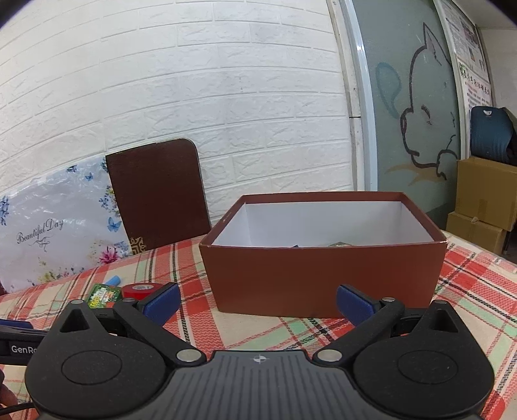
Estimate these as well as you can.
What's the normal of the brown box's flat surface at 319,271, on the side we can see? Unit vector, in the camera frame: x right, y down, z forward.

[-0.23, 0.40, -0.89]

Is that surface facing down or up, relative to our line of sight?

Down

